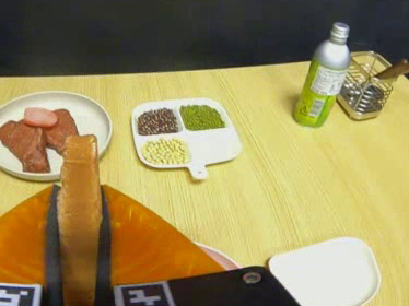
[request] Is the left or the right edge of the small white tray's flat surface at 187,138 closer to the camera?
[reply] Left.
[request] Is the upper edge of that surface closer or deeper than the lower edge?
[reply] Deeper.
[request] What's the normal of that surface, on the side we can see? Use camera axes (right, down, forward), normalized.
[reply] (0.15, -0.65, -0.75)
